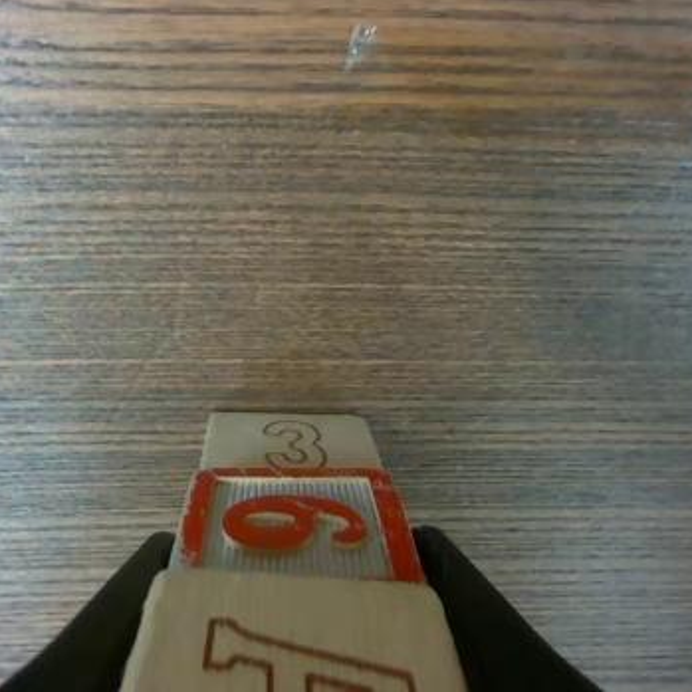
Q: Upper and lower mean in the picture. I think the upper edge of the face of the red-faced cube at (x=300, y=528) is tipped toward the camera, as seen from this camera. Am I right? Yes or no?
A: no
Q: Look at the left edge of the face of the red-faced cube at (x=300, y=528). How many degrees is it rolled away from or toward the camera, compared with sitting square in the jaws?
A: toward by 1 degree
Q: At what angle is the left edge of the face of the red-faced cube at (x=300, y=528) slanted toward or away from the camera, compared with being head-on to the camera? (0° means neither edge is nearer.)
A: toward by 3 degrees
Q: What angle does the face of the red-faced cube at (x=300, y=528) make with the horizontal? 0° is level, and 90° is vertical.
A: 88 degrees
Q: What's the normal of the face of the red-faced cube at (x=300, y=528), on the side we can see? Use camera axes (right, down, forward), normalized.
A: x=0.06, y=-0.95, z=-0.32
